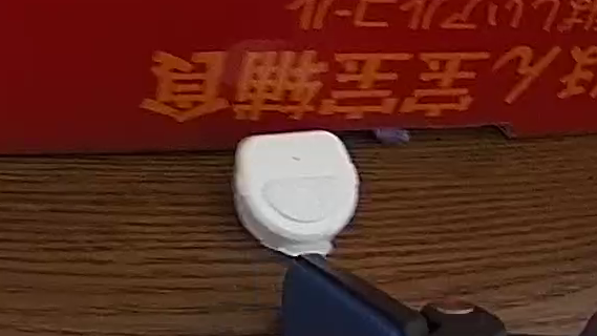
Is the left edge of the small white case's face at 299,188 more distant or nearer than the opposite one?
Nearer.
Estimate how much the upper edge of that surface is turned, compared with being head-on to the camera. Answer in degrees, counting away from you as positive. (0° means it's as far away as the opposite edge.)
30
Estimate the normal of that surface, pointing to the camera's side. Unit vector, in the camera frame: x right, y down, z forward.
x=0.28, y=-0.50, z=-0.82
